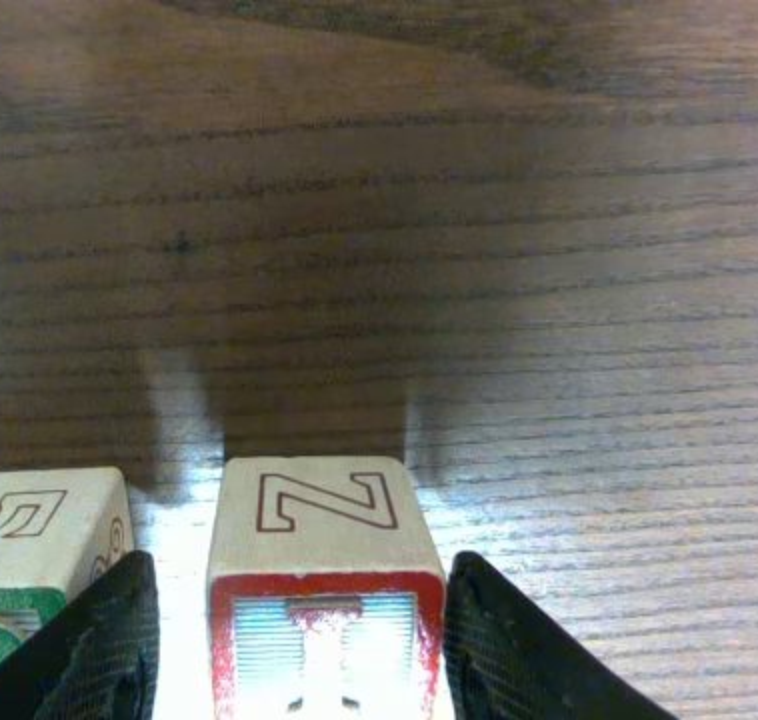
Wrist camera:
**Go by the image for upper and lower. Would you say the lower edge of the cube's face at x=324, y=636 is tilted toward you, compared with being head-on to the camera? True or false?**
false

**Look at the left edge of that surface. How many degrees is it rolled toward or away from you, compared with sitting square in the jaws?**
1° toward

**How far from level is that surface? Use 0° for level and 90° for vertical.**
3°

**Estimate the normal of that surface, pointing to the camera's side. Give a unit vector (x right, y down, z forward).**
(0.14, 0.28, -0.95)

